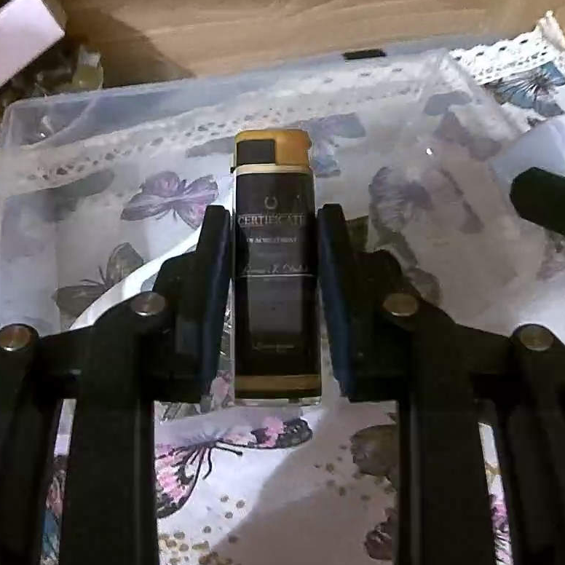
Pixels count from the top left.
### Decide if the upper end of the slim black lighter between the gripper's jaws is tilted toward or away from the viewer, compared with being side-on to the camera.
Away.

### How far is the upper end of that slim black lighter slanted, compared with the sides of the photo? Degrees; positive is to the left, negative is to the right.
0

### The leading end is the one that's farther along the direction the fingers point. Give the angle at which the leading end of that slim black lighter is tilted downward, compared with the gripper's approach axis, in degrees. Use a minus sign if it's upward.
-42

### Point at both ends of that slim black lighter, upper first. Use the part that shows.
[273, 129] and [275, 404]

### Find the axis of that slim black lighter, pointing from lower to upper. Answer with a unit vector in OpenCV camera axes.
[-0.01, -0.98, 0.17]

